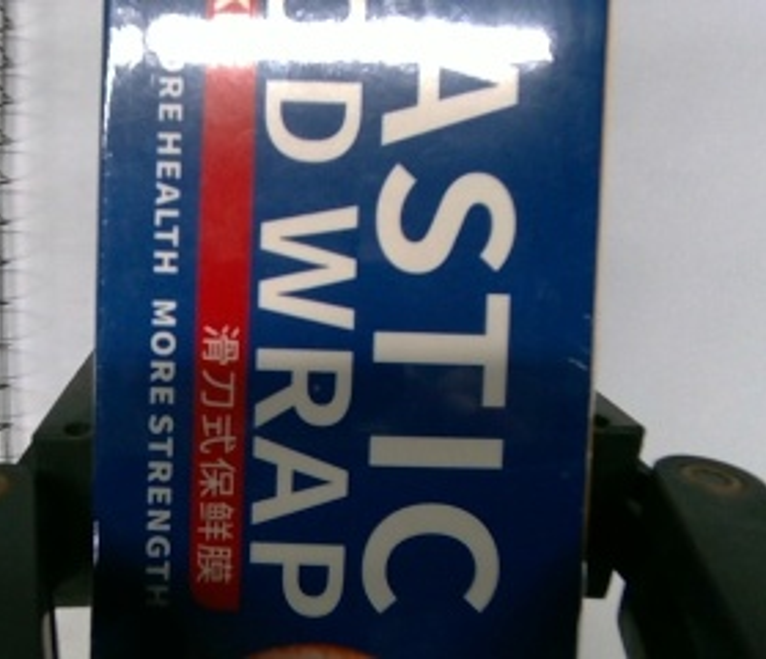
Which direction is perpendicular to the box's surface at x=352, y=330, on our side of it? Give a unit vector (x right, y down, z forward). x=0.18, y=0.04, z=-0.98
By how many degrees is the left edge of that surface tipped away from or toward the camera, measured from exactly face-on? 7 deg toward the camera
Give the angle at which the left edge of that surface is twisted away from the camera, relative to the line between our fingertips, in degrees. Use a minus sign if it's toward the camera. 2
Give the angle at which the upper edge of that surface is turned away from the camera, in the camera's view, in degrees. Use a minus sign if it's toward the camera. -3
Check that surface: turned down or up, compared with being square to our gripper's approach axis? up
